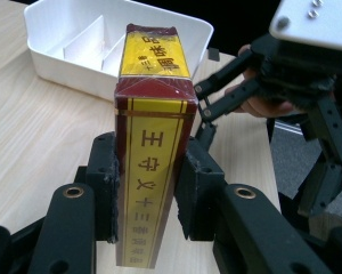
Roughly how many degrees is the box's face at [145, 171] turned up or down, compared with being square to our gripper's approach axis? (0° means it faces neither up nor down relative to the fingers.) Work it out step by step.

Normal (right, down, forward): [0.11, 0.58, -0.81]
Fingers: [-0.18, -0.30, 0.94]
Result: Down by 18 degrees

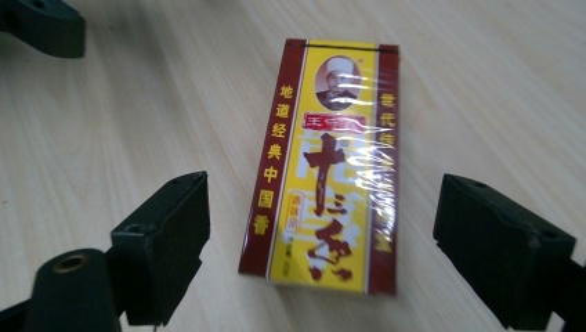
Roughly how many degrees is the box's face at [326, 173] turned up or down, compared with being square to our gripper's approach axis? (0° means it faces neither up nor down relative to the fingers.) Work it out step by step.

Normal (right, down, forward): [-0.06, -0.41, -0.91]
Fingers: [-0.01, -0.31, 0.95]
Result: Up by 42 degrees

